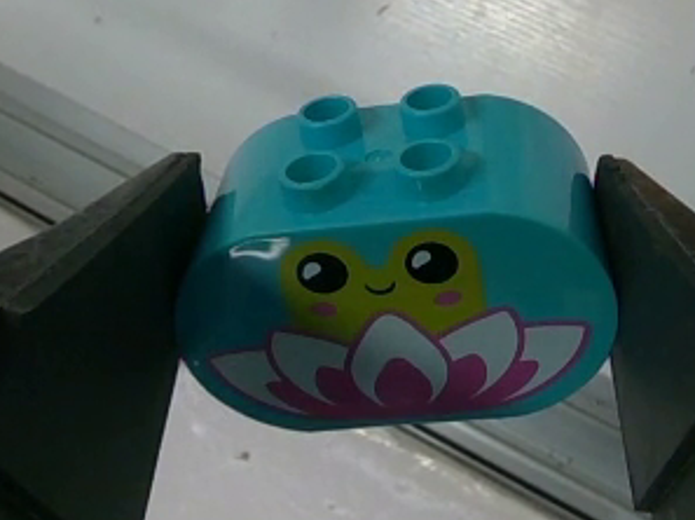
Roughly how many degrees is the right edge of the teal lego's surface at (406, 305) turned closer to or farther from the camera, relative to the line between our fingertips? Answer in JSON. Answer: {"direction": "farther", "degrees": 1}
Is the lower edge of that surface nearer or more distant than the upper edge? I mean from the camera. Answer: more distant
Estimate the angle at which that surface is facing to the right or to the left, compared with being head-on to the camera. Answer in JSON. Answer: {"direction": "left", "degrees": 1}
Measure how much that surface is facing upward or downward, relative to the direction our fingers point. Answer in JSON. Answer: {"direction": "up", "degrees": 23}
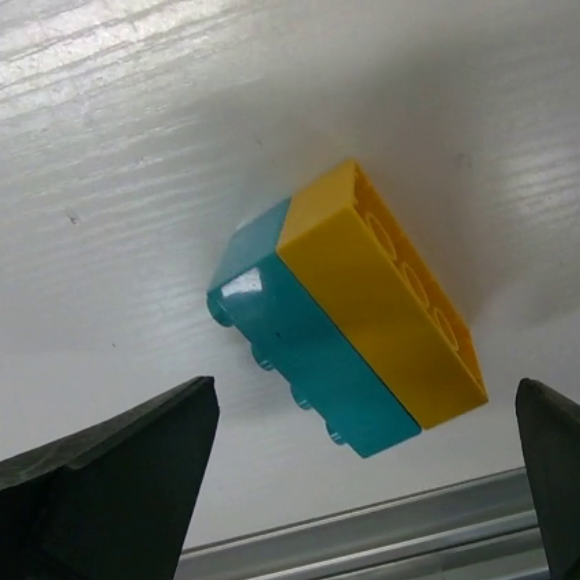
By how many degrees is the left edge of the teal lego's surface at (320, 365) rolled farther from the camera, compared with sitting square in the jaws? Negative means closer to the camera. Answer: -1
